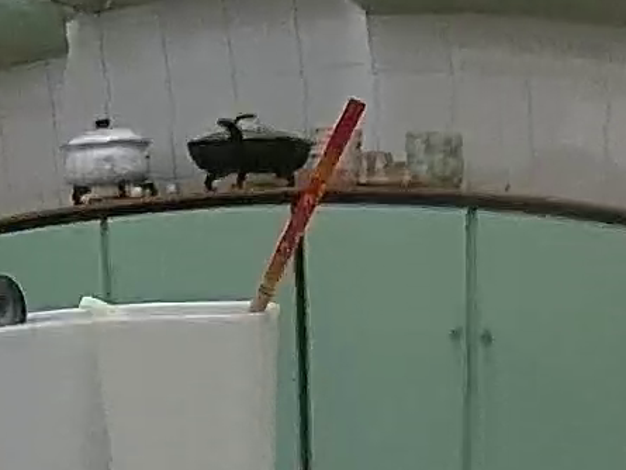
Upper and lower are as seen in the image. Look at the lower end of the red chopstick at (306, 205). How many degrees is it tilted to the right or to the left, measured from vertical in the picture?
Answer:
26 deg left.
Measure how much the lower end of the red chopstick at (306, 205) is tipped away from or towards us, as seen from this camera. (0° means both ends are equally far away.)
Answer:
15 deg away.
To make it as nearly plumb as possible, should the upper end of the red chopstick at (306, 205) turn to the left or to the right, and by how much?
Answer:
Turn it 26 deg left.
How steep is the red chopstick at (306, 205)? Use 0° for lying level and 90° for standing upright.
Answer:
59 deg.
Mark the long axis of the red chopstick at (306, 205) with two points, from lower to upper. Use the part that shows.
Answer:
(255, 312) and (359, 99)
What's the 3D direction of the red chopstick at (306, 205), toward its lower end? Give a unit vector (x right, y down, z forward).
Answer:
[-0.41, 0.87, 0.28]
